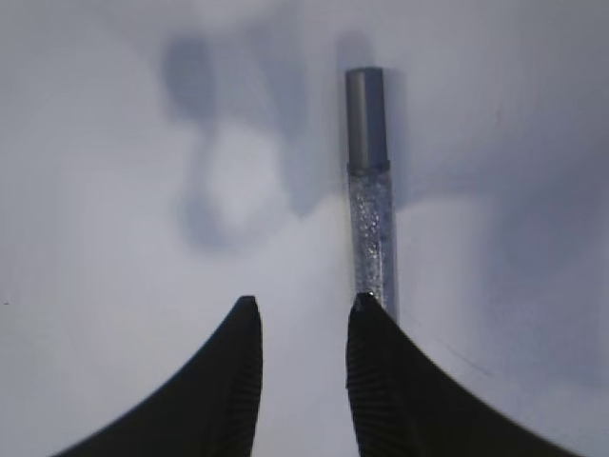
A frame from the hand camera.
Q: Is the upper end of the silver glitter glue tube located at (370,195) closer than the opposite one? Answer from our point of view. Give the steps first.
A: Ends: upper (364,67); lower (377,320)
Axis, lower to upper (right, down, forward): [-0.10, -0.92, -0.38]
Result: yes
